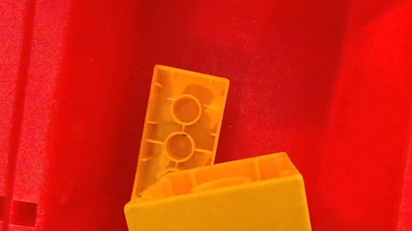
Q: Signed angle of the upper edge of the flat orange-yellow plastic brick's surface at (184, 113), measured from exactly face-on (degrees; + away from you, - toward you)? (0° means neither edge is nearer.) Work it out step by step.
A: Normal (right, down, forward): [-0.04, -0.05, -1.00]
Result: 3
